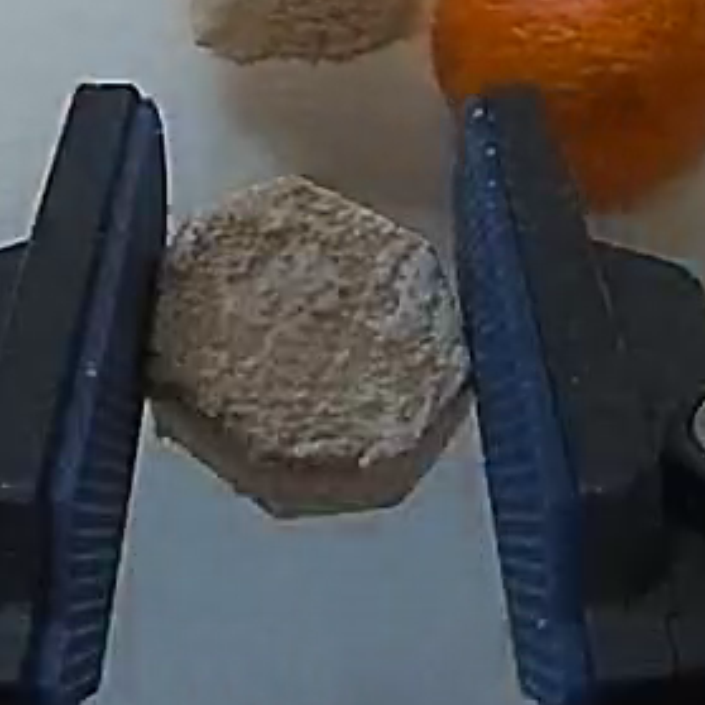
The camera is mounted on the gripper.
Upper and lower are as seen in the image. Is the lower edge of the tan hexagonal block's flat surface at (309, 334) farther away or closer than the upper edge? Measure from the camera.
Closer
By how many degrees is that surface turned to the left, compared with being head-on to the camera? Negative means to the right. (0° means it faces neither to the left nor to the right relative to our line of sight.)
-3
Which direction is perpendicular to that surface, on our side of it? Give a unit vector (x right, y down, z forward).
[0.07, -0.19, -0.98]
